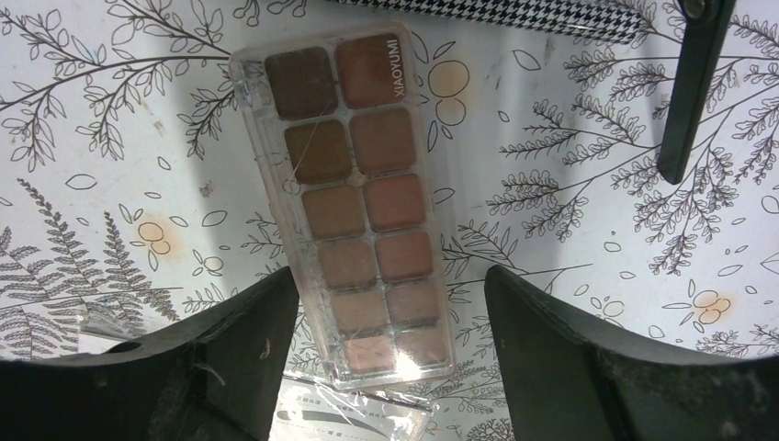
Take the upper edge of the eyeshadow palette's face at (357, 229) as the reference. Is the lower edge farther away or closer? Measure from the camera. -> farther away
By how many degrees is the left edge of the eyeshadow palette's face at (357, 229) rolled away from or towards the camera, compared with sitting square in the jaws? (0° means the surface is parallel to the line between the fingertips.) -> 3 degrees towards
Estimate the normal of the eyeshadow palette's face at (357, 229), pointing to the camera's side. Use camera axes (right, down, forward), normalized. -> x=0.03, y=0.41, z=-0.91
